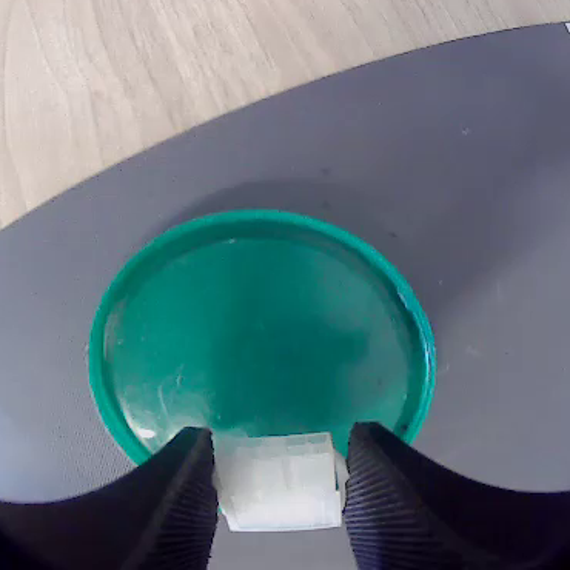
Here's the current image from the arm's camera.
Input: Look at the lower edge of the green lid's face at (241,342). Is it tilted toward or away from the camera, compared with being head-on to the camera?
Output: away
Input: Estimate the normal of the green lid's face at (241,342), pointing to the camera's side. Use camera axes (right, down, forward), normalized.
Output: x=0.07, y=0.14, z=-0.99
